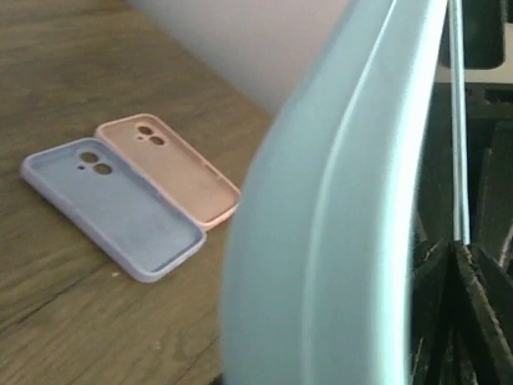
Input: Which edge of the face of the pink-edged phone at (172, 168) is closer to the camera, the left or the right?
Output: Left
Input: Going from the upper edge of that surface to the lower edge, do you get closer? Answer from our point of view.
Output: Yes
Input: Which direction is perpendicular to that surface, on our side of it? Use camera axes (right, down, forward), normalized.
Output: [0.44, -0.68, -0.59]
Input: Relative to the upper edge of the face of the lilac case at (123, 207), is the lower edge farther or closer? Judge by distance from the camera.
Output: Closer
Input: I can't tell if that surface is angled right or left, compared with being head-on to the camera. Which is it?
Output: Right
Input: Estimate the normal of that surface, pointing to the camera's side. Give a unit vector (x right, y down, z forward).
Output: [0.44, -0.69, -0.57]
